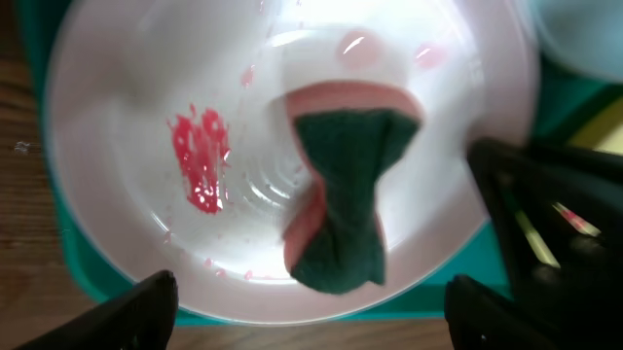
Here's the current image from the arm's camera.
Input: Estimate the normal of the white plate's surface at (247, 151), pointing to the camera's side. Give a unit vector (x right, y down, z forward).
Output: (0.18, 0.50, -0.85)
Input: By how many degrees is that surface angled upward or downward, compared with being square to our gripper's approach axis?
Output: down by 5°
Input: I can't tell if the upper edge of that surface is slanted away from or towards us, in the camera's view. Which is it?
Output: towards
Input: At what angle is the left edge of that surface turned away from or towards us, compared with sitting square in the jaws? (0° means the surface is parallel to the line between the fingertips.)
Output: towards by 11°
